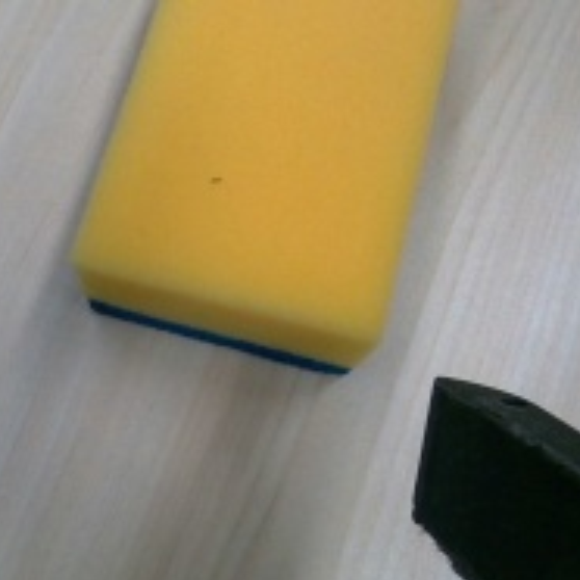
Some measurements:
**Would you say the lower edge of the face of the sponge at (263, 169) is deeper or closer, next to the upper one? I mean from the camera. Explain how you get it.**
Normal (right, down, forward): [0.15, -0.36, -0.92]
Result: closer

